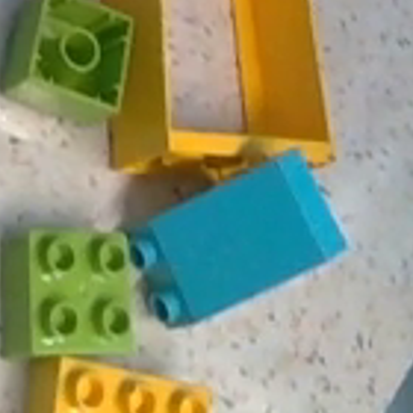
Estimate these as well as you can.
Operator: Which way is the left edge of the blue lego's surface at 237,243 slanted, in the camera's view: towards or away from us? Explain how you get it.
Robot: Normal (right, down, forward): [-0.20, 0.17, -0.96]
Result: away
